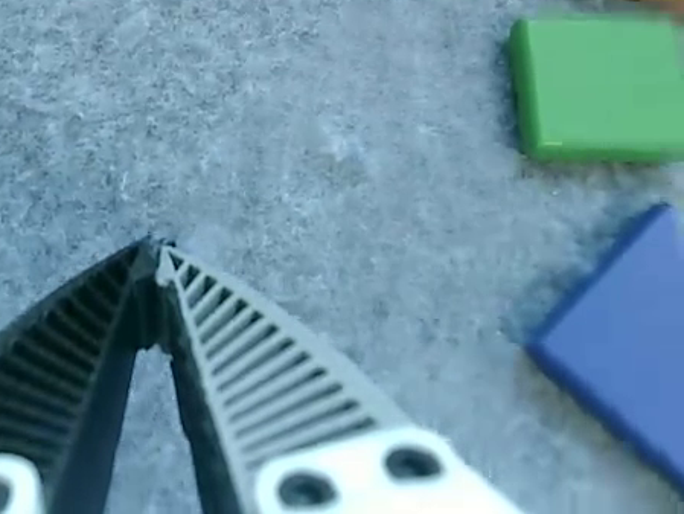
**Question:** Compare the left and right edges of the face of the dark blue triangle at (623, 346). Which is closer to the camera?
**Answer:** The left edge

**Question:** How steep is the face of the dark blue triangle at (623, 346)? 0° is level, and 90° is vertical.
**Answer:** 1°

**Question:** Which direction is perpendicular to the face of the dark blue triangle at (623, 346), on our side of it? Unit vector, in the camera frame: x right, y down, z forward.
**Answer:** [0.13, -0.20, -0.97]

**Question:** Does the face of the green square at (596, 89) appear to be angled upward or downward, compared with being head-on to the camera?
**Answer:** Upward

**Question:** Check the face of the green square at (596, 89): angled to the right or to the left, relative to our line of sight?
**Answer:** To the right

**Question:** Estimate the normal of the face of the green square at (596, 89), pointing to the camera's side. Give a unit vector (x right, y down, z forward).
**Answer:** [0.13, -0.20, -0.97]

